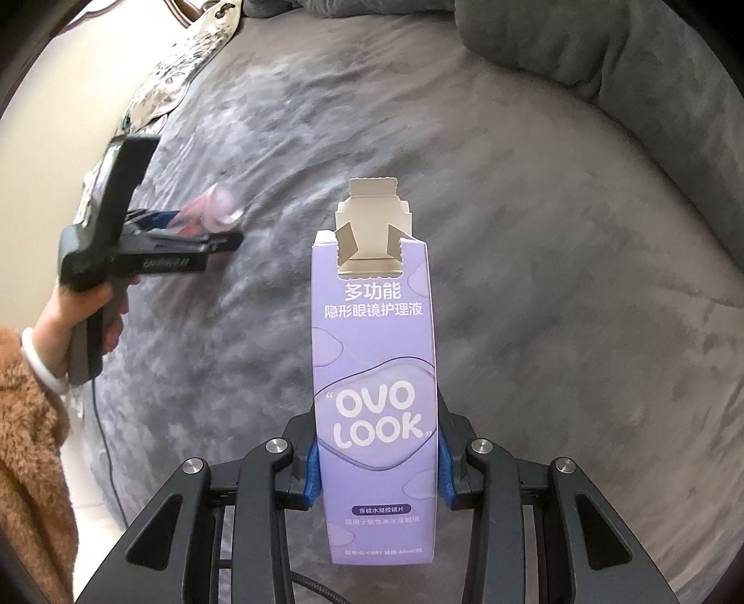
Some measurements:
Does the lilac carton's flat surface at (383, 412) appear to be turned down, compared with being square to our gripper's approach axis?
no
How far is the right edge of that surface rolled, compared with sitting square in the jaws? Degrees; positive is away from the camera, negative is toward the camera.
-3
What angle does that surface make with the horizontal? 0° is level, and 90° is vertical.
15 degrees
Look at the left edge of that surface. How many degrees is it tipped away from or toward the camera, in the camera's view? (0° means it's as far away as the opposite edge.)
1 degree away from the camera
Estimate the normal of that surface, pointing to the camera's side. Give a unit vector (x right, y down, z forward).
(-0.06, -0.19, -0.98)
